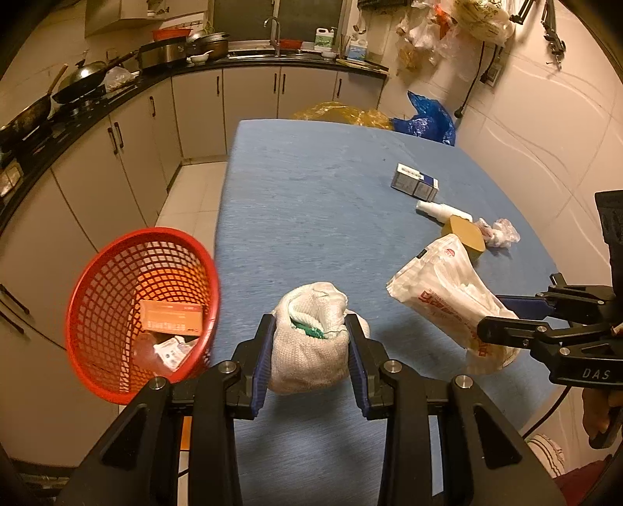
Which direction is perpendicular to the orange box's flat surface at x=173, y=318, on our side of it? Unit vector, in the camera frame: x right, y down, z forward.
x=0.15, y=-0.29, z=-0.95
